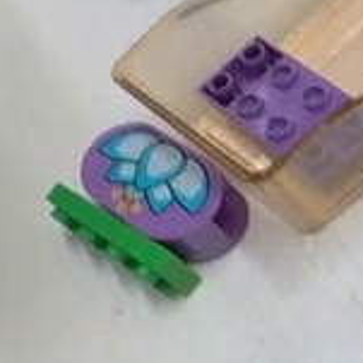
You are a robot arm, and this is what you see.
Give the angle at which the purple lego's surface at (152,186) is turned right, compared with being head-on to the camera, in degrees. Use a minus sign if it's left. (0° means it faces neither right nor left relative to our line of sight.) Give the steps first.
Normal (right, down, forward): [-0.33, -0.39, -0.86]
Result: -22
